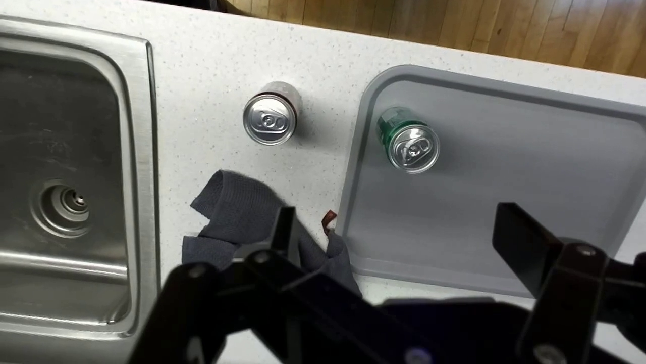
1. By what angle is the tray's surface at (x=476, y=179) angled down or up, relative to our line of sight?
23° down
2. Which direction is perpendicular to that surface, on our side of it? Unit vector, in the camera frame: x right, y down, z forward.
[0.01, 0.37, -0.93]
